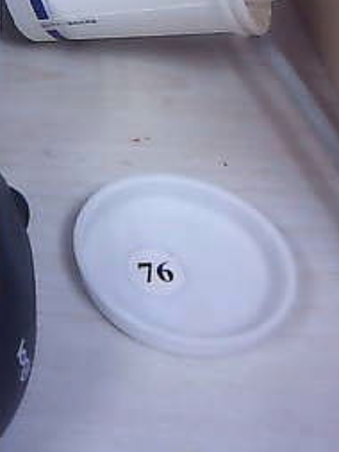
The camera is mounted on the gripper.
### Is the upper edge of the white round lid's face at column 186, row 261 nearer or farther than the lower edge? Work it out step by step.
Normal (right, down, forward): (0.20, -0.61, -0.76)
Result: Farther.

